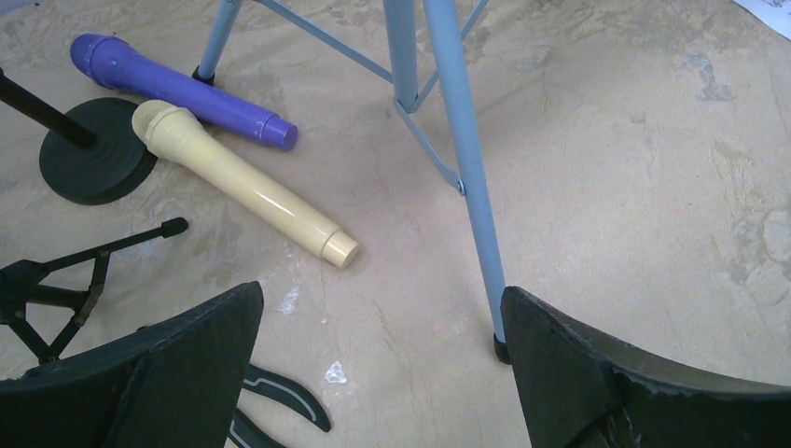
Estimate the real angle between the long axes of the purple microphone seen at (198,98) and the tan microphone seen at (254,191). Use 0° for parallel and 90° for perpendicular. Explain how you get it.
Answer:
Ends: left (71,44); right (296,140)
Axis, right to left (right, down, forward): [-0.91, -0.40, 0.12]
Other ends: right (354,257); left (135,110)
Other axis, left to right: [0.83, 0.53, -0.16]
Result: 9 degrees.
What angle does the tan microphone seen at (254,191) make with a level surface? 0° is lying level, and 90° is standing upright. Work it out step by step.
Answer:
Ends: left (135,110); right (354,257)
Axis, right to left (right, down, forward): [-0.83, -0.53, 0.16]
Up: [-0.08, -0.31, -0.95]
Result: 4 degrees.
